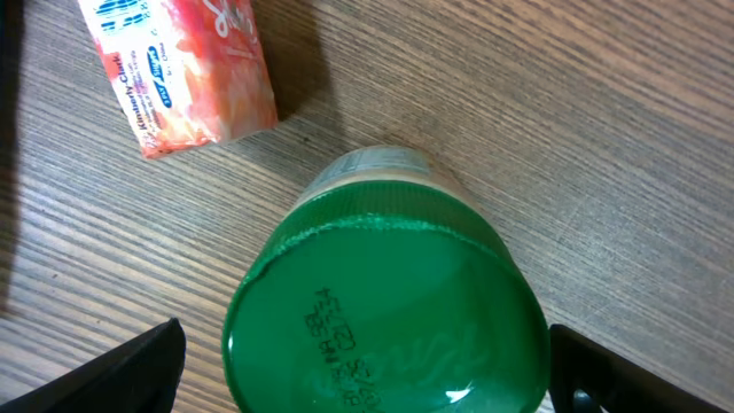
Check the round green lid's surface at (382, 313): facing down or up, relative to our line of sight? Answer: Down
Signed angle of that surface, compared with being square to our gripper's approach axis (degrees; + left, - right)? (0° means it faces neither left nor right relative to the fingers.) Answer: 1
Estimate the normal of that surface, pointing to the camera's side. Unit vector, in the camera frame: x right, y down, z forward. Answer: x=-0.02, y=0.23, z=-0.97
